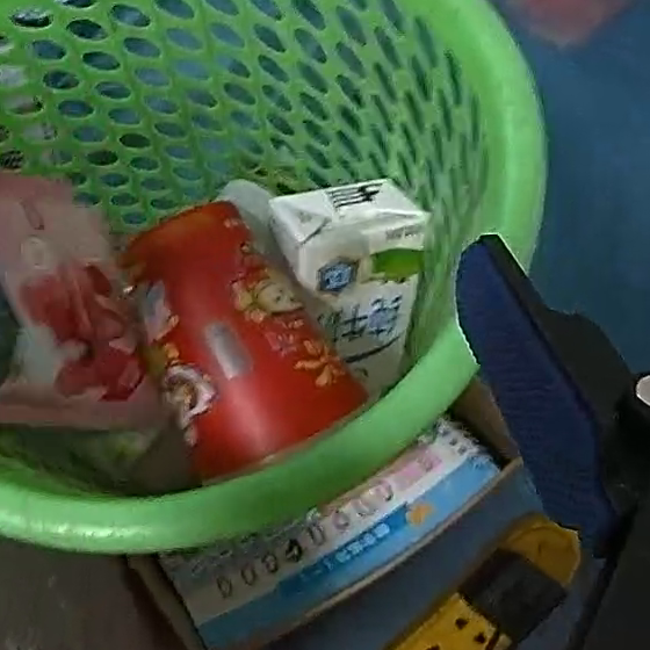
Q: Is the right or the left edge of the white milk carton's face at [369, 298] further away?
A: the right edge
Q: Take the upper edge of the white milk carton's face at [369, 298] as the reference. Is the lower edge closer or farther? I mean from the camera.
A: farther
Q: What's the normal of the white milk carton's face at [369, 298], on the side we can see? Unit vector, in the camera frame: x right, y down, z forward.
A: (0.46, 0.54, -0.70)
